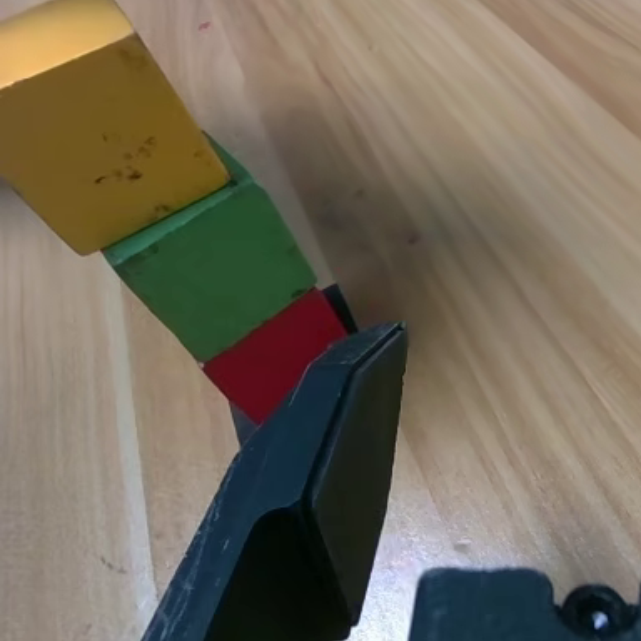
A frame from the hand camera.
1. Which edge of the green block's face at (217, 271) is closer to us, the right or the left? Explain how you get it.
Normal (right, down, forward): [0.45, 0.49, -0.75]
Result: left
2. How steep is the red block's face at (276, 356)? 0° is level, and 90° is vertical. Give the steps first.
Normal (right, down, forward): [0.43, 0.56, -0.71]
Up: [-0.36, -0.63, -0.69]
Result: 89 degrees
